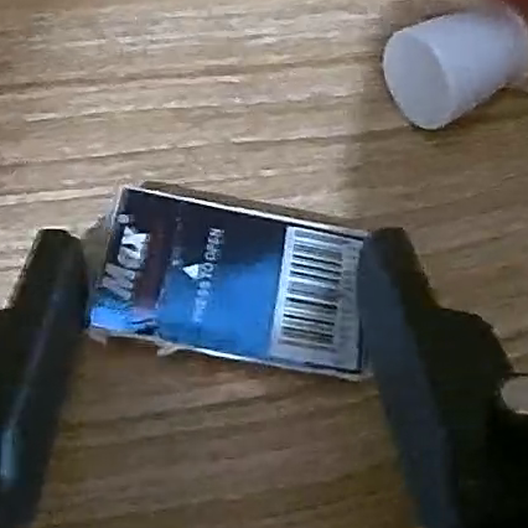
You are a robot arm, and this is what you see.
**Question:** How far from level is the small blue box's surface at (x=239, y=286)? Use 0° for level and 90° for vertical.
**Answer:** 2°.

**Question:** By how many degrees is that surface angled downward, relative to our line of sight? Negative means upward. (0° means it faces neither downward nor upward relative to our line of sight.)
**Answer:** -19

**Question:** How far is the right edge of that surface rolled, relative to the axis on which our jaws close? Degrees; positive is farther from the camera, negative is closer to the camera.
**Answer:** 5

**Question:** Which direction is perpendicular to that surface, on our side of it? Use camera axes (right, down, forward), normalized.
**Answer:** [0.15, -0.34, -0.93]

